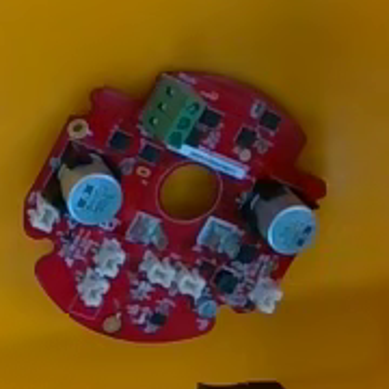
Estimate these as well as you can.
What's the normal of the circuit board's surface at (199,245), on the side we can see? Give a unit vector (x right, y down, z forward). [0.35, 0.44, -0.83]
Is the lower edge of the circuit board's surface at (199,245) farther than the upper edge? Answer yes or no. yes
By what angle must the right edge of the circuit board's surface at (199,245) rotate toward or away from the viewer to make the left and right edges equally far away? turn it toward the viewer by 24°
